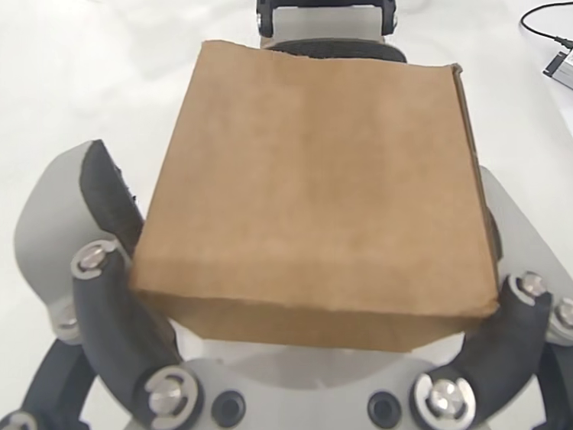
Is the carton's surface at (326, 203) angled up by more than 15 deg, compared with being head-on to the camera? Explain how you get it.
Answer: Normal (right, down, forward): (-0.03, -0.38, -0.93)
Result: yes
